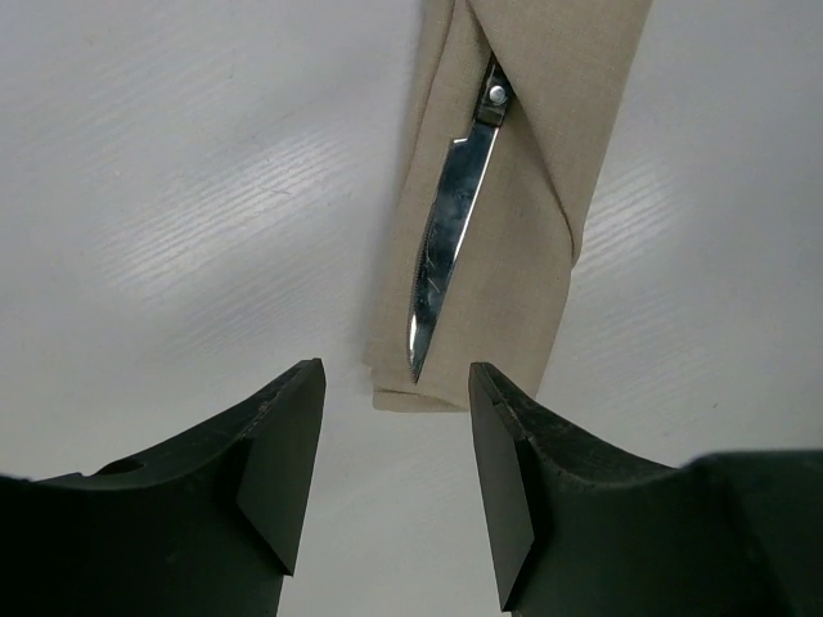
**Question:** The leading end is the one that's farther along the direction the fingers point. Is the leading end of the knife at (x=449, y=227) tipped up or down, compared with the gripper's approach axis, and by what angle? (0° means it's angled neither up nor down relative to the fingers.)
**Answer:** up by 56 degrees

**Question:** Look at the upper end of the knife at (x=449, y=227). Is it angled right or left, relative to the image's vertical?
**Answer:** right

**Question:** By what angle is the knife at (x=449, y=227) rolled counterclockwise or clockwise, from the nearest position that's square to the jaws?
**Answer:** clockwise by 20 degrees

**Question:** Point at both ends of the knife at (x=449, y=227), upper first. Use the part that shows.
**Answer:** (x=501, y=60) and (x=402, y=378)

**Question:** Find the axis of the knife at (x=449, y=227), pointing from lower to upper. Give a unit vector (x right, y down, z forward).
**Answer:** [0.28, -0.92, -0.26]

